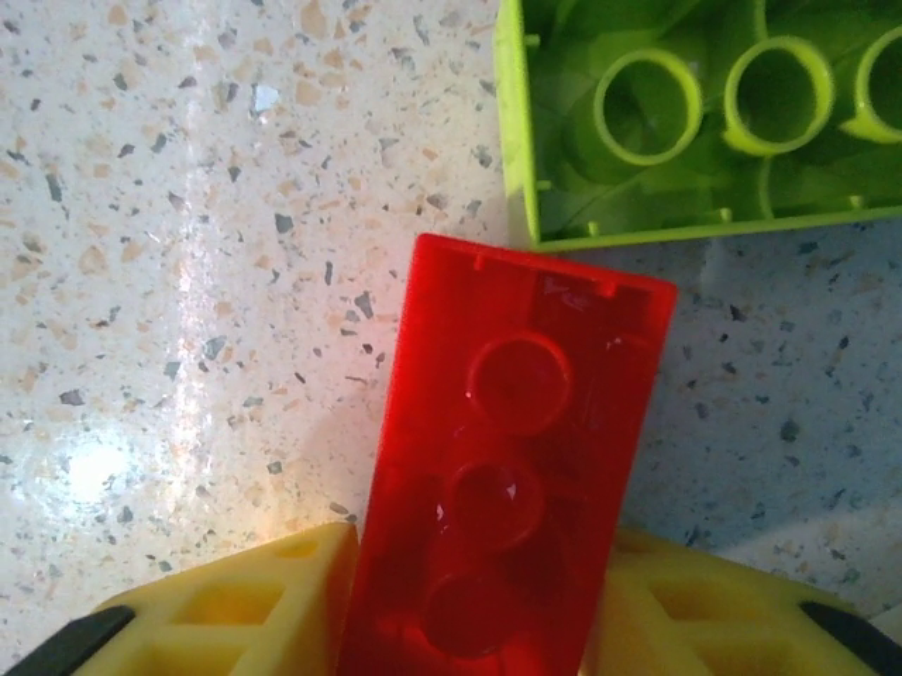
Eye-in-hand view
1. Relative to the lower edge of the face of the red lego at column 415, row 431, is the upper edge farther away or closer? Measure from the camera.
Closer
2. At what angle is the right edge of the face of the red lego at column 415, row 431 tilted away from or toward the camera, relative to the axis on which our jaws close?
3° toward
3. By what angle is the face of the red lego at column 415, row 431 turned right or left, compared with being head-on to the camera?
8° left
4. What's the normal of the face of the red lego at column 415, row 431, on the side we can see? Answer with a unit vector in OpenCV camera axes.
(-0.07, 0.11, -0.99)
